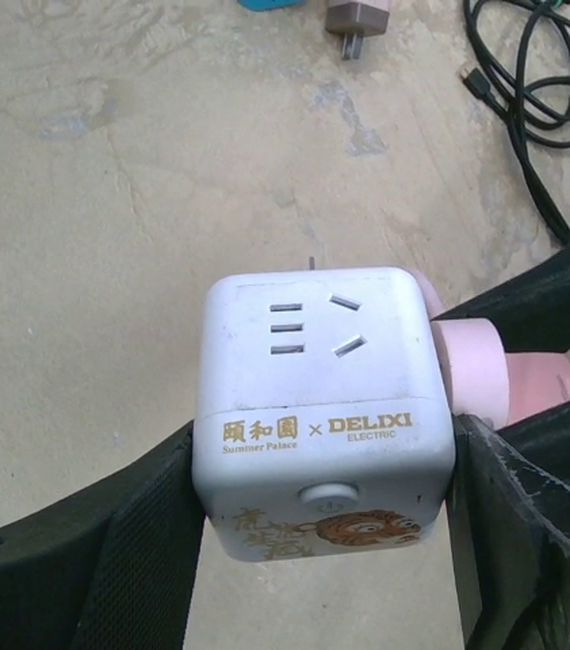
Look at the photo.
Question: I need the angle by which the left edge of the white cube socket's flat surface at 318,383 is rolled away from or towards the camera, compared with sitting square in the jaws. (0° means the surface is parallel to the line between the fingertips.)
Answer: Towards the camera by 2 degrees.

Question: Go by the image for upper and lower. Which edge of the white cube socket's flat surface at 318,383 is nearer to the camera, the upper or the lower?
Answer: The lower edge.

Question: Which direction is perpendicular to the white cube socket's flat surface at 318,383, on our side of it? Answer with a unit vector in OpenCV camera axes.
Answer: x=-0.07, y=-0.58, z=-0.81

